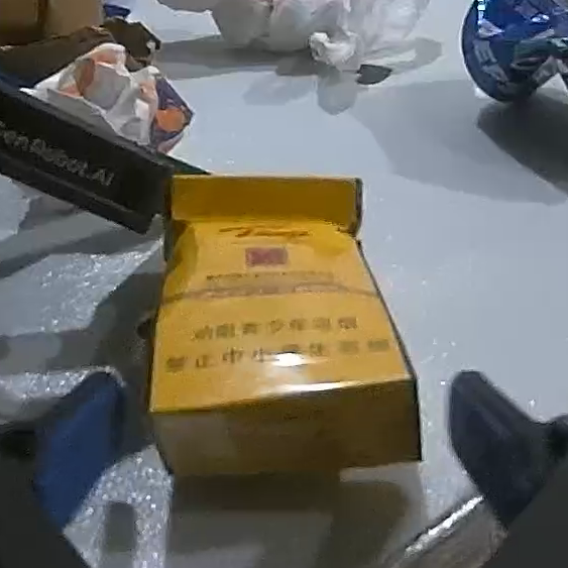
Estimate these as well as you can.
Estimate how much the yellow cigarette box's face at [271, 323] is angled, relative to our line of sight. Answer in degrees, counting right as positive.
-7
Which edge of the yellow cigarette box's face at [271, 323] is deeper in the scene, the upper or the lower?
Upper.
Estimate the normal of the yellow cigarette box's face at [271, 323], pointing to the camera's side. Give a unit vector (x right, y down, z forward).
[-0.07, -0.79, -0.61]
